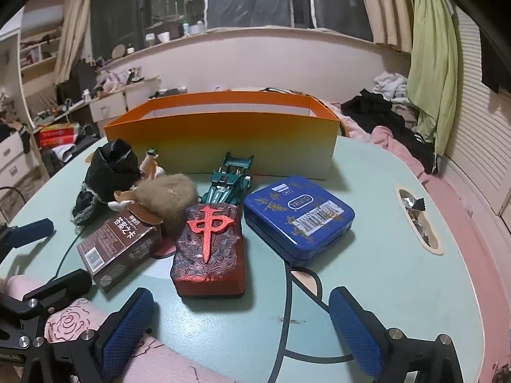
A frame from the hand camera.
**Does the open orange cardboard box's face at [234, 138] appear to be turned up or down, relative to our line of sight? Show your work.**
Normal (right, down, forward): [-0.07, 0.59, -0.81]
Result: down

